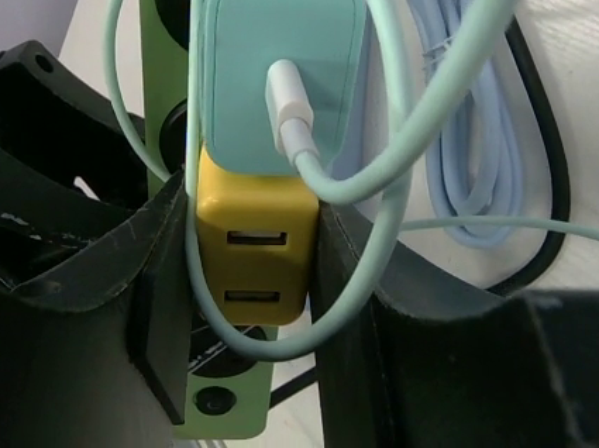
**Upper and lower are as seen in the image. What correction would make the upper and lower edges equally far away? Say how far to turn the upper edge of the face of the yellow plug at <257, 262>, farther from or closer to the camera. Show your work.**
Normal (right, down, forward): (0.03, 0.65, -0.76)
Result: Turn it farther from the camera by 44°

